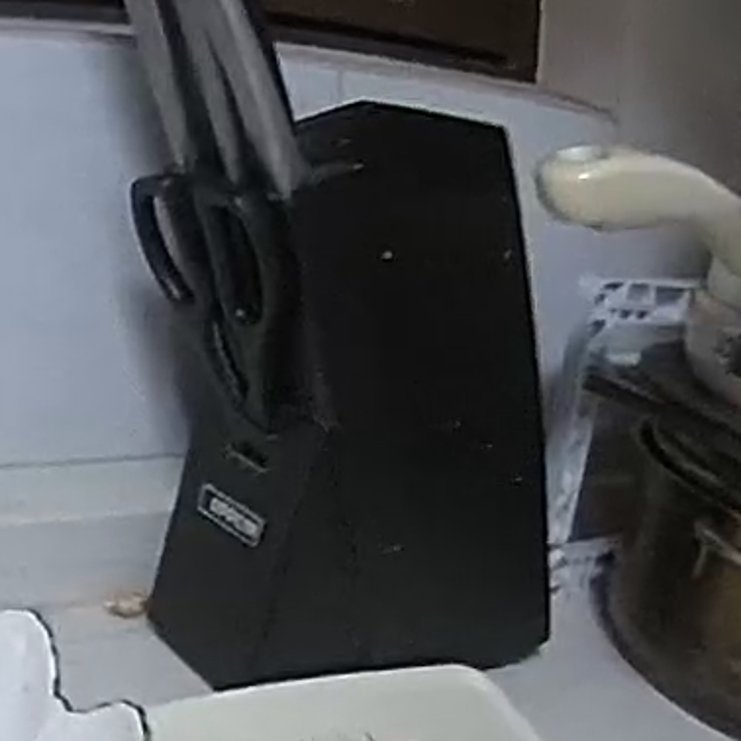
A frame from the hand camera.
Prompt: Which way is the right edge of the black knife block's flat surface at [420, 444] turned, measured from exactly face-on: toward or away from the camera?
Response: away from the camera

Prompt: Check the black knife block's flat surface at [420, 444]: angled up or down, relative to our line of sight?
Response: down

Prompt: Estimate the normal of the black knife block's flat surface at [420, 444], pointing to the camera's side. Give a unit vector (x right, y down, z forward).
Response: x=0.58, y=0.28, z=-0.76

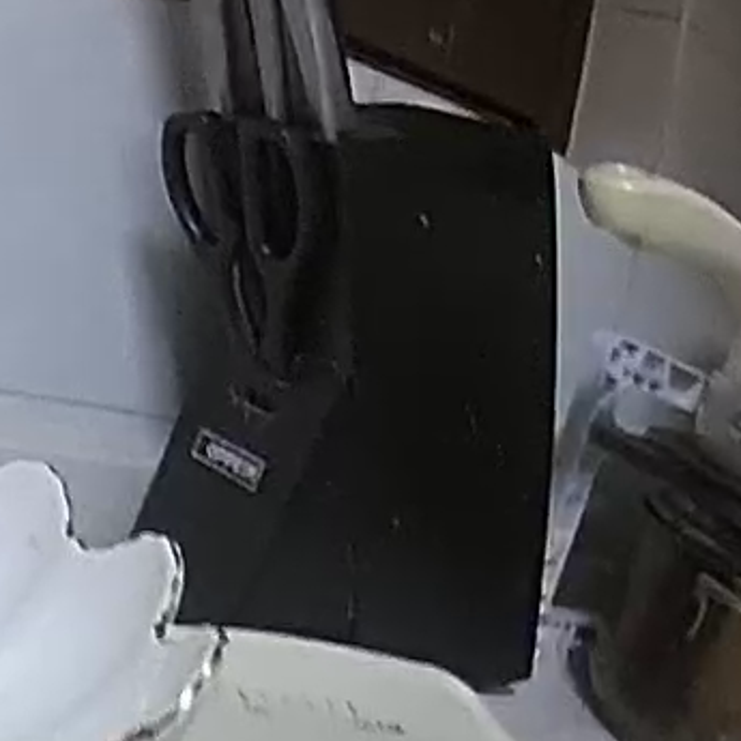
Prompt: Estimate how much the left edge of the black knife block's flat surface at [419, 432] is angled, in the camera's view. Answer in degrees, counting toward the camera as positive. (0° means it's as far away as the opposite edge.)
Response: 40

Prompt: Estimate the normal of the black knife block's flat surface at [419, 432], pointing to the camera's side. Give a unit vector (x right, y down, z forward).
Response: x=0.59, y=0.25, z=-0.77

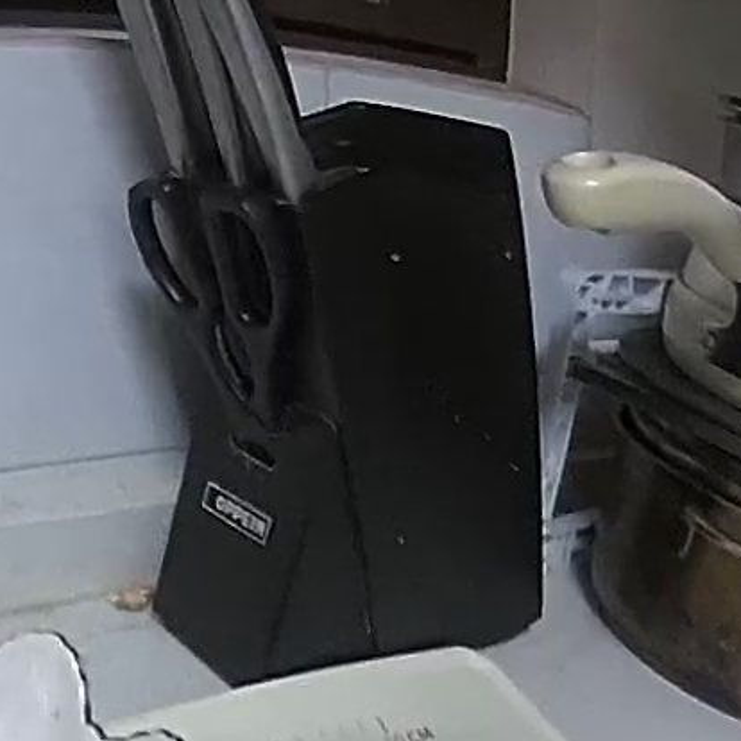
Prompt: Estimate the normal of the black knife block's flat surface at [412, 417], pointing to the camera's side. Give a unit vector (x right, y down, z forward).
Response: x=0.63, y=0.29, z=-0.72

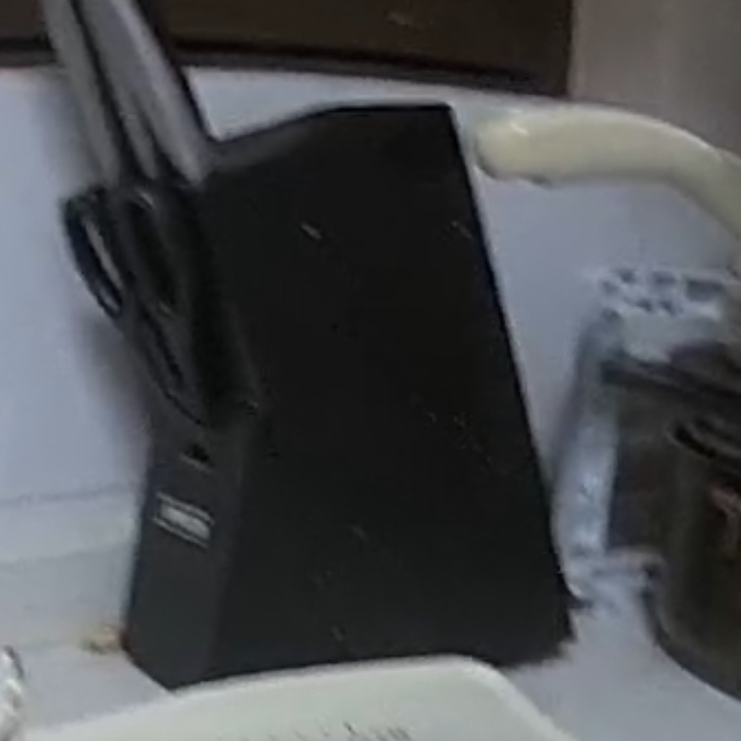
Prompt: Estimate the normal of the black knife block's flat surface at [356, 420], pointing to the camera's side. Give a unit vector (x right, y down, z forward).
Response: x=0.50, y=0.15, z=-0.86

